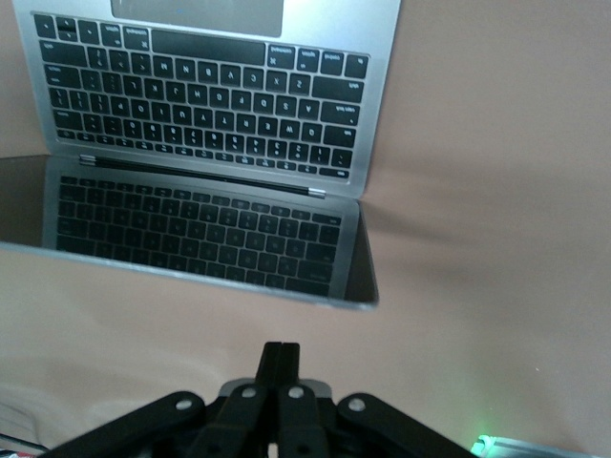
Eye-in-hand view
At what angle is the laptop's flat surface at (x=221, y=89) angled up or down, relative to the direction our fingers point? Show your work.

Normal (right, down, forward): [-0.13, 0.44, -0.89]
Fingers: [0.00, -0.11, 0.99]
Result: 20° down

